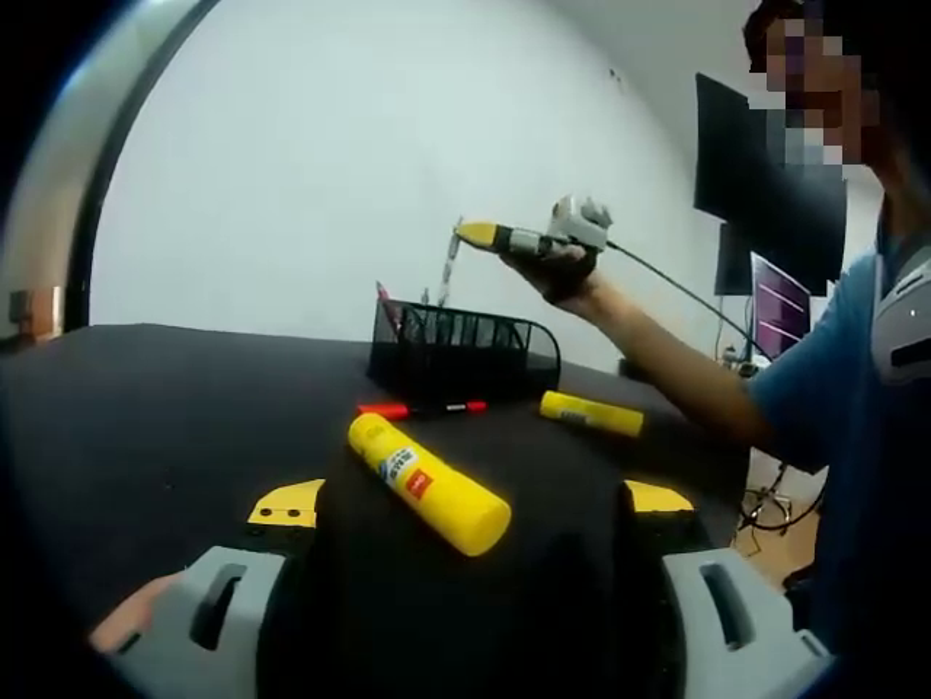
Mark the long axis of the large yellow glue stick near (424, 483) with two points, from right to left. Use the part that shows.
(497, 541) and (356, 419)
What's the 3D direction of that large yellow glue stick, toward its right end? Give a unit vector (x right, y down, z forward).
[0.66, 0.20, -0.72]
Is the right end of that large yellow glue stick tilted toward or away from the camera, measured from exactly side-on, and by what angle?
45° toward
